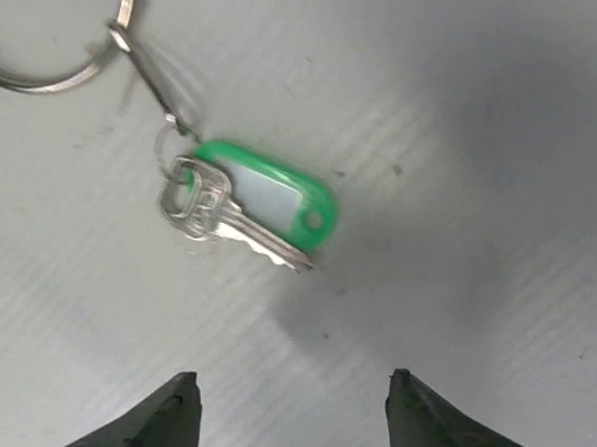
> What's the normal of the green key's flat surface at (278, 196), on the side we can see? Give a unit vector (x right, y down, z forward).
x=-0.29, y=0.21, z=-0.94
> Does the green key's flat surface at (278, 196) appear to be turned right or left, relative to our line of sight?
left
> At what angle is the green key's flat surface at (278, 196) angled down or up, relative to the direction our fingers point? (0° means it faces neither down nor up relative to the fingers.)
up by 28°
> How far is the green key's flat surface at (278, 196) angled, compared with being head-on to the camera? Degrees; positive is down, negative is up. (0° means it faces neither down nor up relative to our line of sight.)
10
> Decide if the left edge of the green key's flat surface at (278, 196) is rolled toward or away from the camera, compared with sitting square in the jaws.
away from the camera
